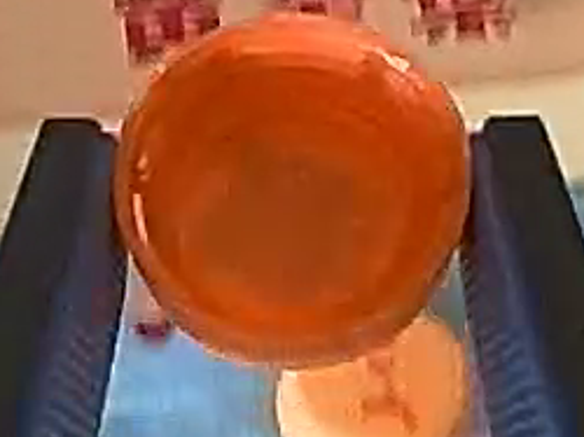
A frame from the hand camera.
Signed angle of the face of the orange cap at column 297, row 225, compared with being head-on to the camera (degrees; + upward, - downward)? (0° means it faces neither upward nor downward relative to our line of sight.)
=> -5
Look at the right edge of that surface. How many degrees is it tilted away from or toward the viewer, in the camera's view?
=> 5° away from the viewer
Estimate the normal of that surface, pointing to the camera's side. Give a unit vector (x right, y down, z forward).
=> (0.08, 0.09, -0.99)
